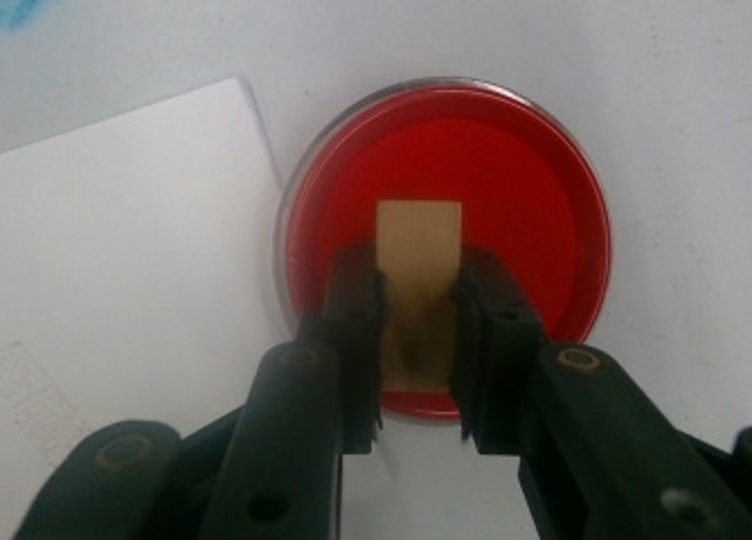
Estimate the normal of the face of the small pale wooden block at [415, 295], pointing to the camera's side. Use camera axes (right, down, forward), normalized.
[0.03, 0.11, -0.99]
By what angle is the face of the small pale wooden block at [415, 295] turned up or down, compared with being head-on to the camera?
down by 10 degrees
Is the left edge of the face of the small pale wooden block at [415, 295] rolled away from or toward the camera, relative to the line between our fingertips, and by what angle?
toward the camera by 1 degree
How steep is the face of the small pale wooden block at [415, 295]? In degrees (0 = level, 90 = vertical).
6 degrees
